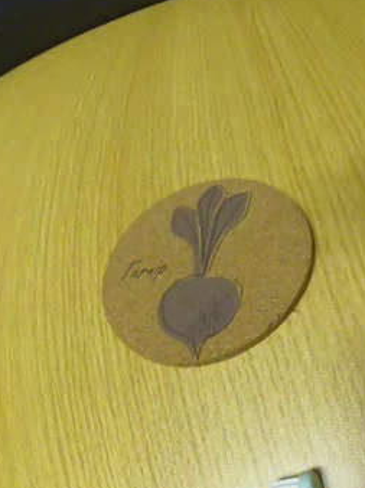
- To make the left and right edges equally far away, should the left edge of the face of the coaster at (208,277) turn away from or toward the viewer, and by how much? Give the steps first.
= Normal (right, down, forward): [-0.41, -0.52, -0.75]
Result: turn it 24° toward the viewer
